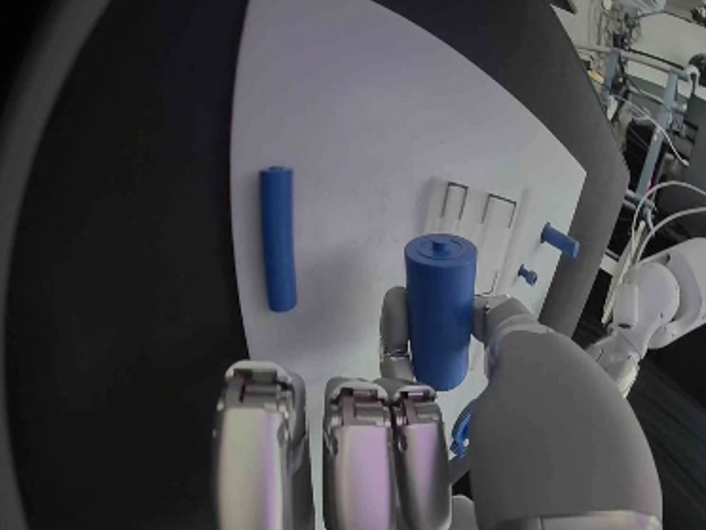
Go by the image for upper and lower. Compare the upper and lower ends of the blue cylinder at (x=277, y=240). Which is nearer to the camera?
upper
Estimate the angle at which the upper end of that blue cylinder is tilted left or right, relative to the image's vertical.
left by 5 deg
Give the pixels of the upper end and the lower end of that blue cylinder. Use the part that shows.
(x=274, y=167) and (x=285, y=311)
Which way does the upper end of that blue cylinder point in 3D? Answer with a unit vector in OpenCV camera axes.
(-0.01, -0.94, -0.35)
